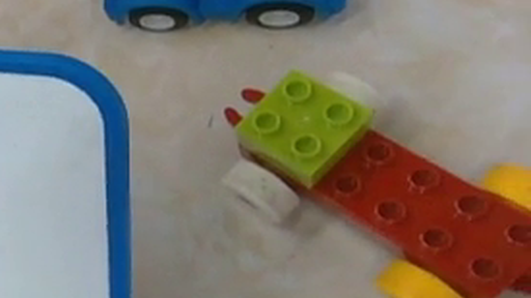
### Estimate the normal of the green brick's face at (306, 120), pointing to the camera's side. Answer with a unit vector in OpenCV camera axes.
(-0.07, -0.29, -0.95)

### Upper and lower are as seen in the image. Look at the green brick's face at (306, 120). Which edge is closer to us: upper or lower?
Lower.

